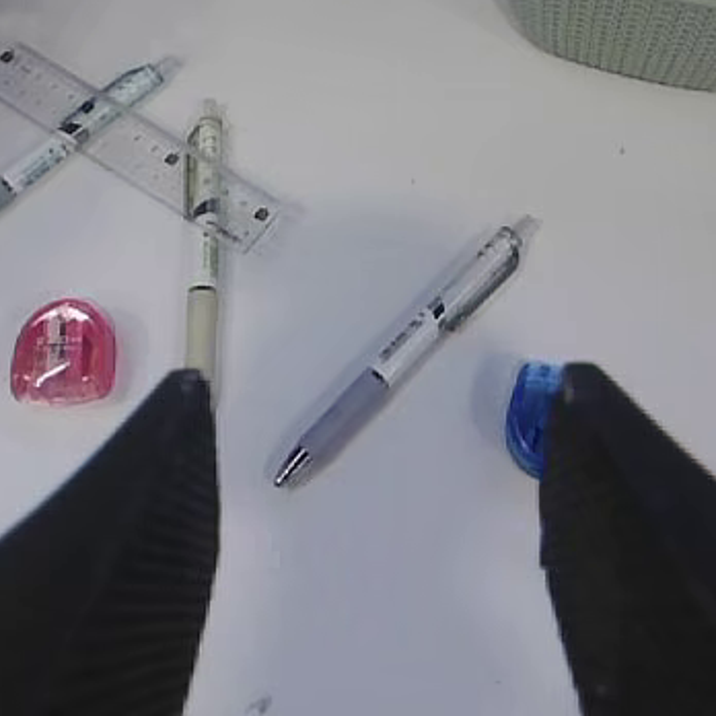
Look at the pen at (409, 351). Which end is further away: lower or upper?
Upper.
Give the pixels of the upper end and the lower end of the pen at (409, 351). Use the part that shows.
(537, 222) and (275, 485)
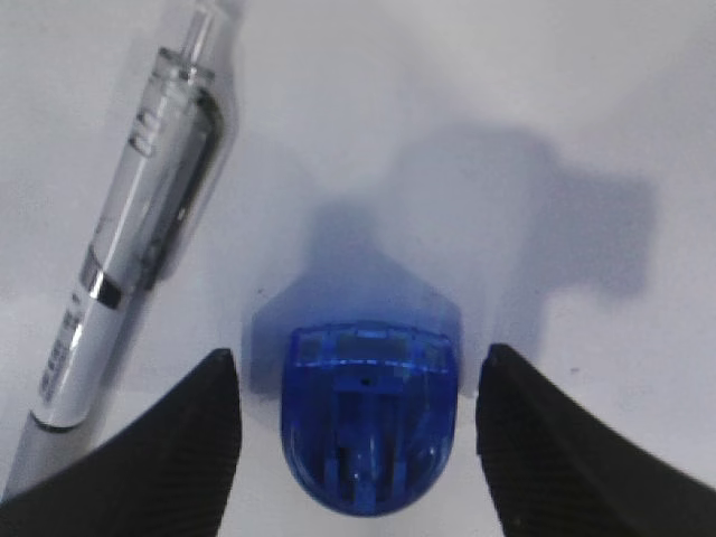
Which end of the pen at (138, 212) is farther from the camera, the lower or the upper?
Lower.
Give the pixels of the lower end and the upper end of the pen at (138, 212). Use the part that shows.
(53, 431) and (218, 6)
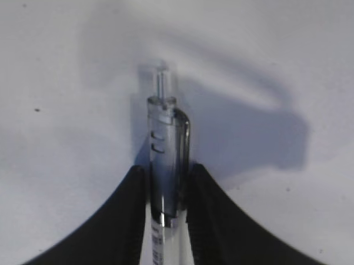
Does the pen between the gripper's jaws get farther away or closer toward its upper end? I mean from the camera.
Closer.
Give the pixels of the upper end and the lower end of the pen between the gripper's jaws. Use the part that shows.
(166, 64) and (167, 264)
